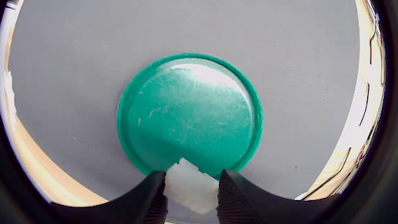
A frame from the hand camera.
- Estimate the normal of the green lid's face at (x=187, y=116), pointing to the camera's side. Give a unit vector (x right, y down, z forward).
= x=0.08, y=0.23, z=-0.97
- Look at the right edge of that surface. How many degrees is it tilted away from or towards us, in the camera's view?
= Away by 1°.
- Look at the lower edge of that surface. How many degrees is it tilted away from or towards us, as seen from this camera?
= Away by 15°.
